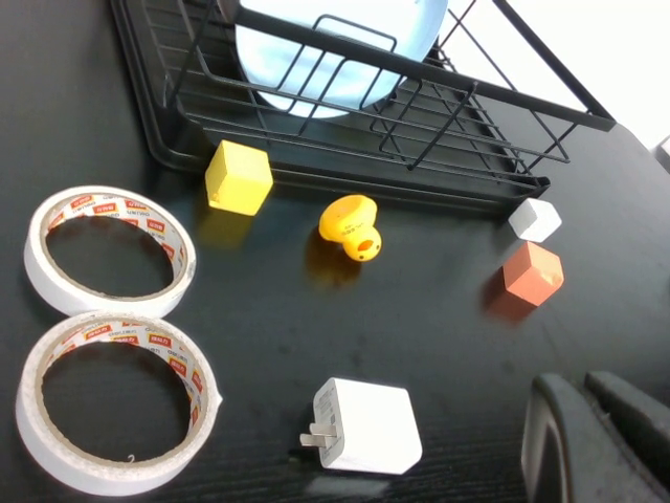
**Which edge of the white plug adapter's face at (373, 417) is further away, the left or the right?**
Right

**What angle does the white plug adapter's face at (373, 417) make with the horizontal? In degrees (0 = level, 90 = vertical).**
2 deg

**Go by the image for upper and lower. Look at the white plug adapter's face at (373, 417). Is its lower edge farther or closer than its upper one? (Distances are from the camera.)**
Closer

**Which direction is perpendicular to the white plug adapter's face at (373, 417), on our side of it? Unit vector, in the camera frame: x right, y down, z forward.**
x=0.46, y=-0.64, z=-0.62

